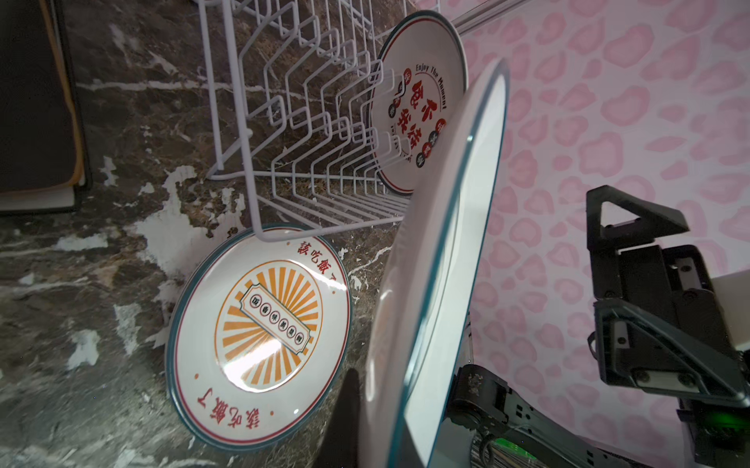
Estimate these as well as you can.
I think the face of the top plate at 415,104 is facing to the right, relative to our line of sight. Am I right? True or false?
False

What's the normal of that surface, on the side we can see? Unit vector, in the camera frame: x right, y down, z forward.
(-0.85, 0.15, -0.50)

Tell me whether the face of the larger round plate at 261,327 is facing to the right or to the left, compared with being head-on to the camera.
Right

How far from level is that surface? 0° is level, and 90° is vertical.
0°

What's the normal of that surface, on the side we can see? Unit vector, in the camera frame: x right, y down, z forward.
(0.80, -0.04, -0.60)

